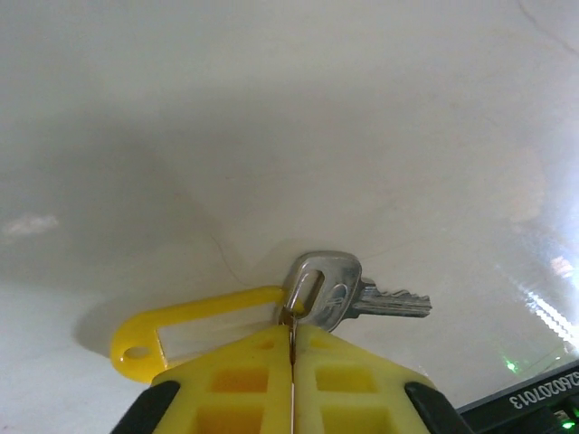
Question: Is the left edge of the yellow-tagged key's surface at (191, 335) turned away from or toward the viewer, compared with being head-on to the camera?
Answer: toward

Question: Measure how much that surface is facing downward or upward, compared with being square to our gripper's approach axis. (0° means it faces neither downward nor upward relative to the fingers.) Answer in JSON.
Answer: {"direction": "down", "degrees": 8}

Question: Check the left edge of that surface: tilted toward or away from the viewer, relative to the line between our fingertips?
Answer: toward

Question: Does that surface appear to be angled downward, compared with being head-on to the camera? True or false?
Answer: true

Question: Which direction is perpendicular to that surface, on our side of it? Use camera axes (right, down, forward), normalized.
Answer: (0.30, 0.55, -0.78)

